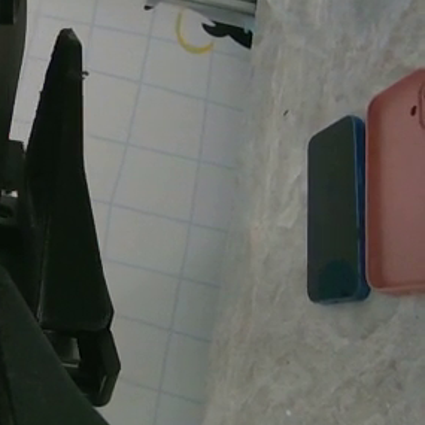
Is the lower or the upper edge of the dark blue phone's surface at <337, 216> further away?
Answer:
Upper
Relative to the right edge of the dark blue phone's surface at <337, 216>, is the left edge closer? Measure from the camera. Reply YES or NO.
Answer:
NO
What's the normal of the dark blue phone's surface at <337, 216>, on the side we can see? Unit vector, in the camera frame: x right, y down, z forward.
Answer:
x=-0.92, y=-0.20, z=-0.34
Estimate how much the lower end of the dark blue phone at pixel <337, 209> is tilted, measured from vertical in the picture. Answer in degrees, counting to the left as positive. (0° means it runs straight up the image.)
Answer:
-1
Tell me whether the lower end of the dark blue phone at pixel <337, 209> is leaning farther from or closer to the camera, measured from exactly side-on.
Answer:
Closer
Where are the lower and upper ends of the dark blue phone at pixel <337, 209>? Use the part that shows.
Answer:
<338, 306> and <336, 116>
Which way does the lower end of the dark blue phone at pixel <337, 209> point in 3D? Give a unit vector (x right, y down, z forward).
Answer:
x=-0.10, y=0.96, z=-0.27
